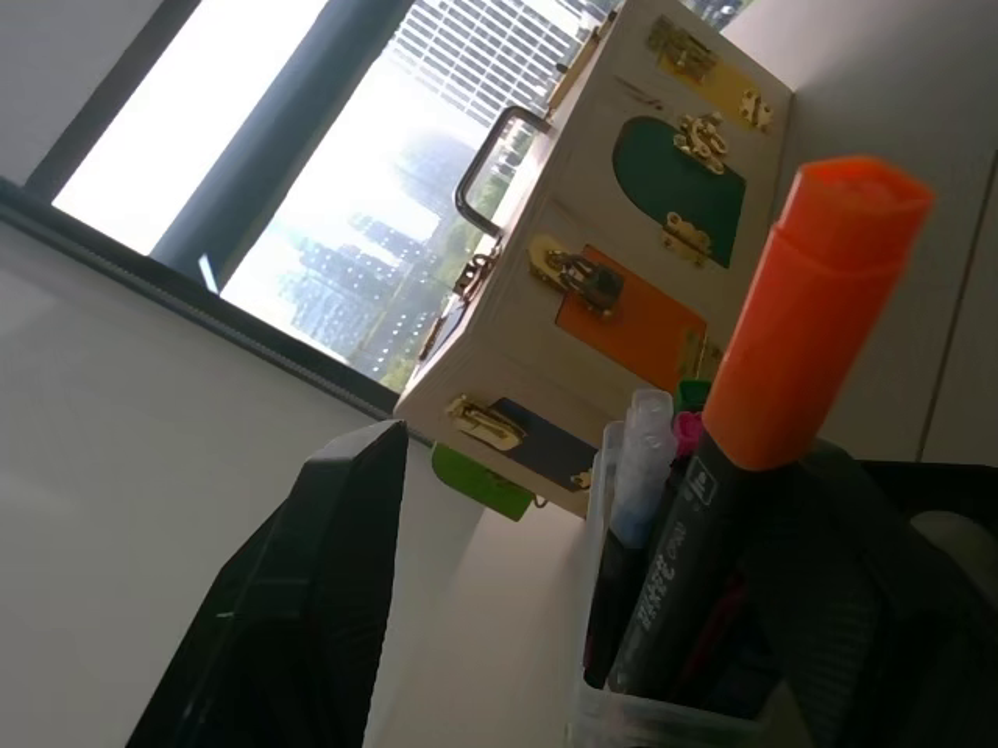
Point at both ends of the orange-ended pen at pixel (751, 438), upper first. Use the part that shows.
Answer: (876, 159) and (630, 700)
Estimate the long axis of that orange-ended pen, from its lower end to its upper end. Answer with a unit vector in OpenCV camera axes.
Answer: [0.08, -0.79, -0.60]
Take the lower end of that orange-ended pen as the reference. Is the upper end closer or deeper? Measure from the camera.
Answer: closer
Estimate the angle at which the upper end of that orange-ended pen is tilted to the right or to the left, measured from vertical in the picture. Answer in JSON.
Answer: {"direction": "right", "degrees": 24}
